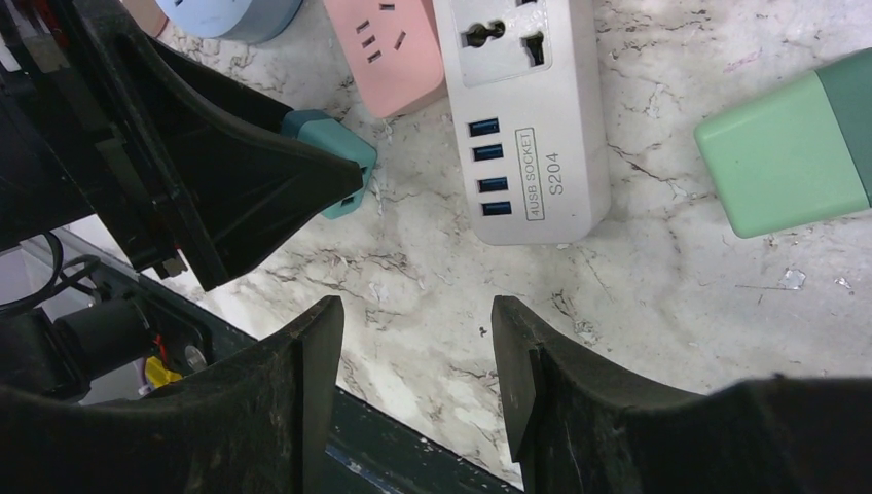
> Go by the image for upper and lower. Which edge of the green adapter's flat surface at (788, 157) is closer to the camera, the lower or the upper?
Upper
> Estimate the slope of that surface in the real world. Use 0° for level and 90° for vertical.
3 deg
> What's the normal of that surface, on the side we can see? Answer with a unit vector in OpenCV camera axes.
(-0.55, 0.31, -0.77)
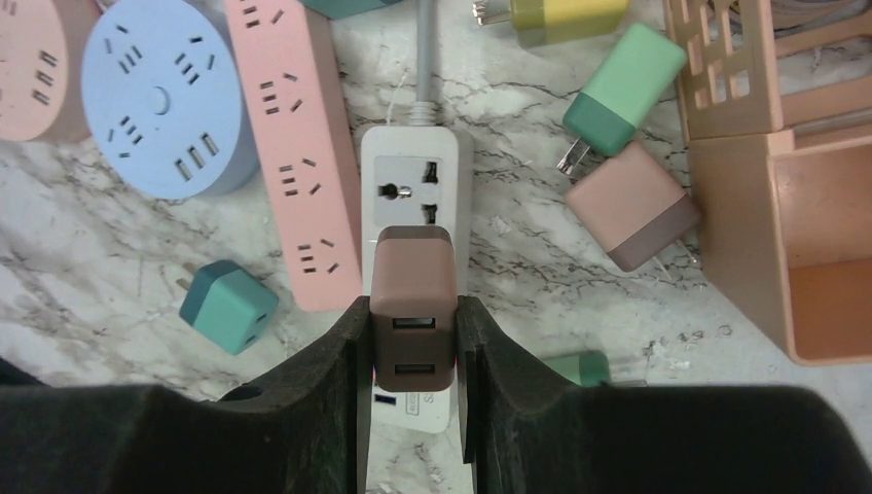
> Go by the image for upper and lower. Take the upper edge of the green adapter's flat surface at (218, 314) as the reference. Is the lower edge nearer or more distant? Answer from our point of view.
More distant
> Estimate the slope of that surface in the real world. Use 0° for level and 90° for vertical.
3 deg
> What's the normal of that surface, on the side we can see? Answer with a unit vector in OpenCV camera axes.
(-0.22, 0.24, -0.95)
